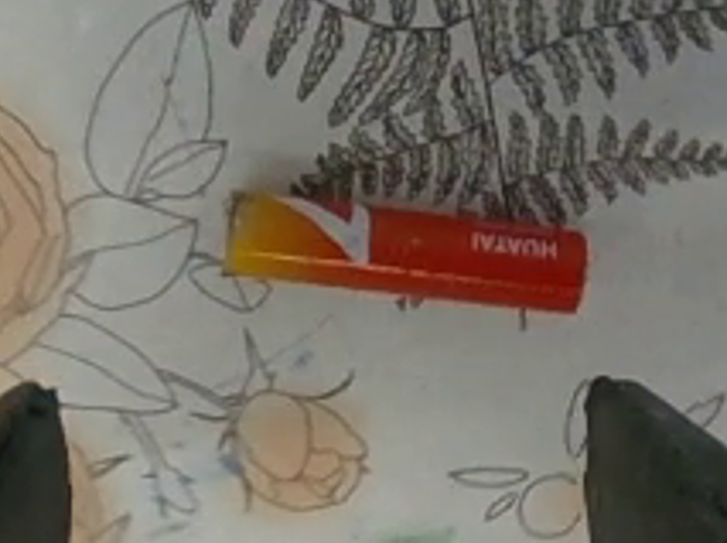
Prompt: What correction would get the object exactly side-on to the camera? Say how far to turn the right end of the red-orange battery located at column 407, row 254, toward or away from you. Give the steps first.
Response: Ends: right column 586, row 275; left column 230, row 233
Axis, left to right (right, down, forward): [0.99, 0.12, 0.07]
Result: Turn it toward me by 5 degrees.

